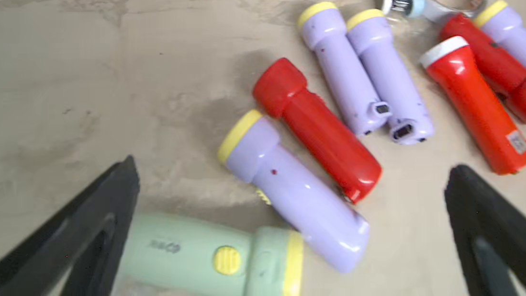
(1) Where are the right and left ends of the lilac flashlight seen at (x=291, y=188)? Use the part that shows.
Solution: (x=361, y=257) and (x=231, y=128)
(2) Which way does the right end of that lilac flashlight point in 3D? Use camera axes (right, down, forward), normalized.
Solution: x=0.76, y=0.65, z=-0.05
